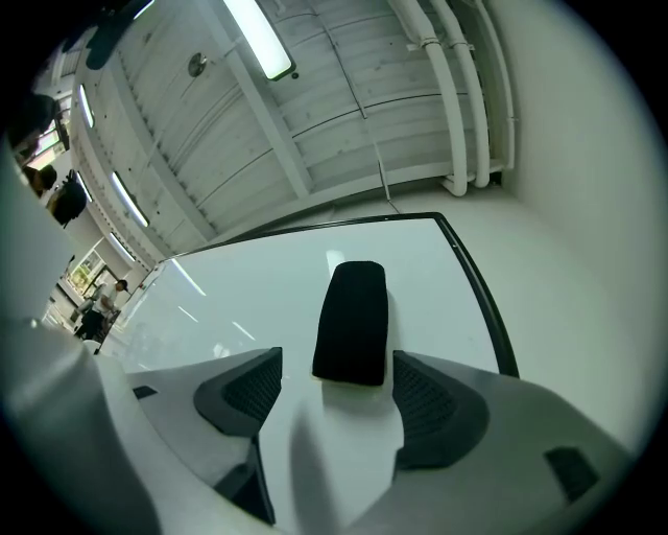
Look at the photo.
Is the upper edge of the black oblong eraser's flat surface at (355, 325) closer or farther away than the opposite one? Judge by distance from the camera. Farther away
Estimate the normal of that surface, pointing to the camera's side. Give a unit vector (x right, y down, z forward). x=-0.19, y=-0.68, z=-0.70
